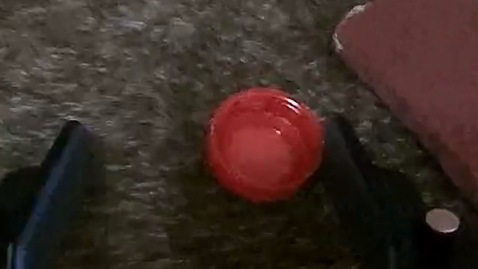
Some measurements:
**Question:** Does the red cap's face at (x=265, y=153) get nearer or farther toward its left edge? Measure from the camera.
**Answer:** nearer

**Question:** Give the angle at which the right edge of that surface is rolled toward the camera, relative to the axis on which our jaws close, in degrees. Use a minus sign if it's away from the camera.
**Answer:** -2

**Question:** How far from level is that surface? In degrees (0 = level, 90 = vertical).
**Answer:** 4 degrees

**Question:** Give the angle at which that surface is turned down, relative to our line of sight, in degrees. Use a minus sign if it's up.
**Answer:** -18

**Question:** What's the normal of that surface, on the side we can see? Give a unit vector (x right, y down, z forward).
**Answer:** x=0.11, y=-0.35, z=-0.93

